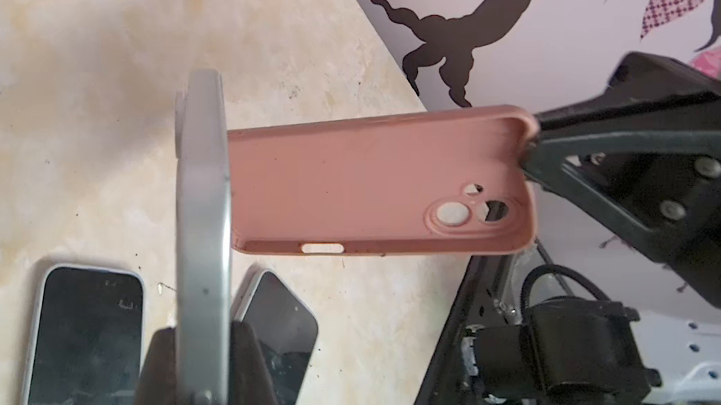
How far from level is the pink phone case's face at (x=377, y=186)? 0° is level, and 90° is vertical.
75°

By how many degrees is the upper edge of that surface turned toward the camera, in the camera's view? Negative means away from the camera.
41

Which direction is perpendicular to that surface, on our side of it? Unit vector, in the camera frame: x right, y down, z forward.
x=0.05, y=0.68, z=-0.73

